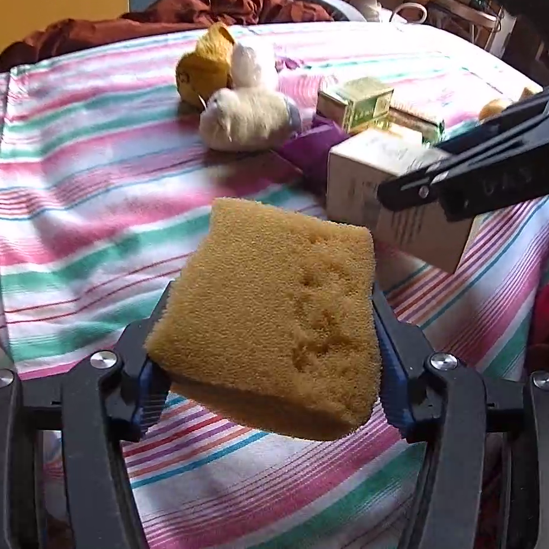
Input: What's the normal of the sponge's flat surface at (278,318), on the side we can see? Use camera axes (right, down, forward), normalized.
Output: [0.22, -0.51, -0.83]
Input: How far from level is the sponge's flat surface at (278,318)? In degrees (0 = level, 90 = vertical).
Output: 5°.
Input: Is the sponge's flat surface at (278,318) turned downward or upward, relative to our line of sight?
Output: Up.
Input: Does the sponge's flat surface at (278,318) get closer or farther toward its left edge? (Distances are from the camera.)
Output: Closer.
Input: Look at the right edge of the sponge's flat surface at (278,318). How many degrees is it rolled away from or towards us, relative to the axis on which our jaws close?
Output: 11° away.
